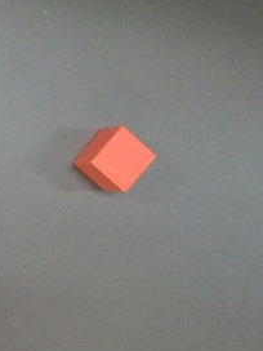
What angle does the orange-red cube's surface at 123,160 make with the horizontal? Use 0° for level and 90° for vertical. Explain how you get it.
Normal (right, down, forward): (0.44, 0.05, -0.90)
Up: (0.46, 0.02, -0.89)
Result: 2 degrees
